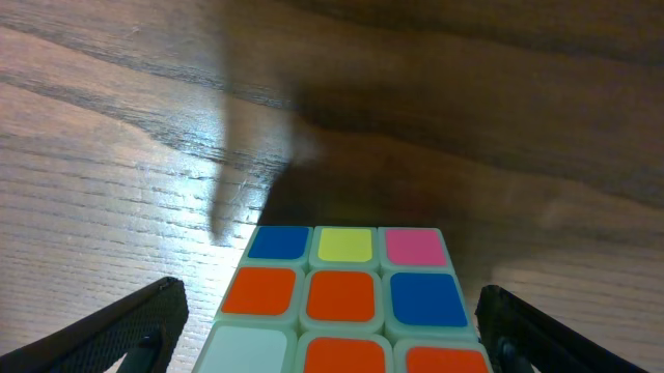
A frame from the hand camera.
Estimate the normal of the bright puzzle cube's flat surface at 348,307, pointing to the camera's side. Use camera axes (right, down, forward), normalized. (-0.04, -0.85, -0.53)
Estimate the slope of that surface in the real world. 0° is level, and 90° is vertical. 86 deg.
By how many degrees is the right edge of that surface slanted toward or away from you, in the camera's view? 0 deg.
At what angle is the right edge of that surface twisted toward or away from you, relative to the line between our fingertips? 2 deg toward.
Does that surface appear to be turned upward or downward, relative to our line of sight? Up.
